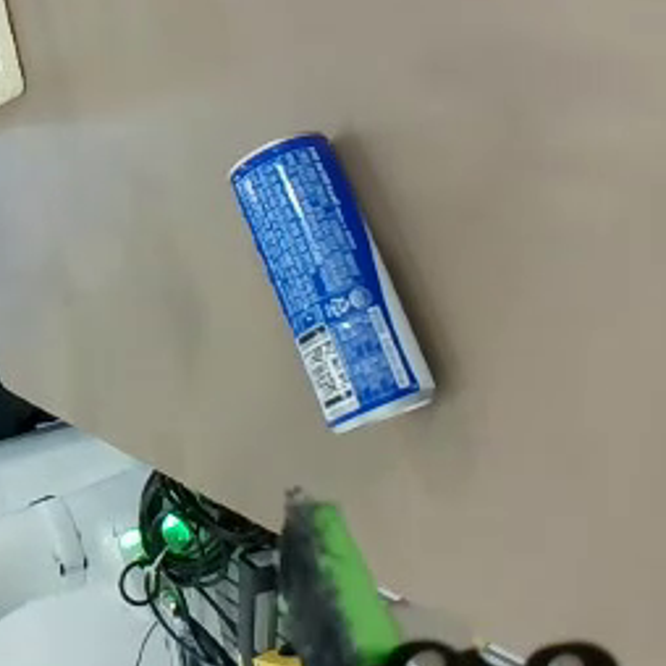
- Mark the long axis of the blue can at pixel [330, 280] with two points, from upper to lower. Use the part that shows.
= [269, 143] and [387, 419]
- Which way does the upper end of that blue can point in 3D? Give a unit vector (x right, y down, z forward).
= [-0.38, -0.91, 0.14]
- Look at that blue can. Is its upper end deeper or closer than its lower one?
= Deeper.
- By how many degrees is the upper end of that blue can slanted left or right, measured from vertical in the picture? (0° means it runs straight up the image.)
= Left by 23 deg.
